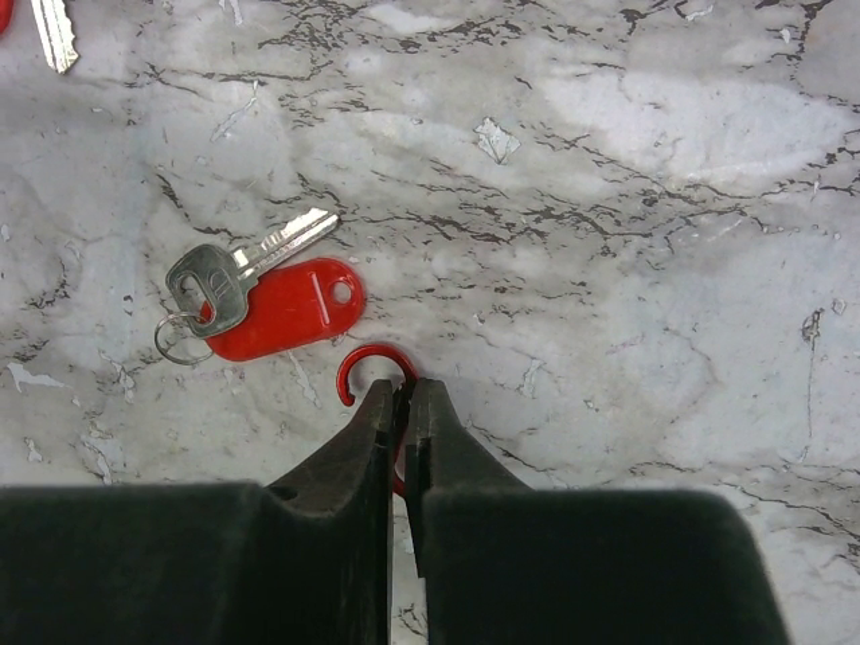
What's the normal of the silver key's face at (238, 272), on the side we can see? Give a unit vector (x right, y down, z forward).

x=-0.10, y=0.09, z=-0.99

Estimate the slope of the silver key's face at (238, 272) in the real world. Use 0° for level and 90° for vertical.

9°

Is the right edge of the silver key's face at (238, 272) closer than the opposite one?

yes

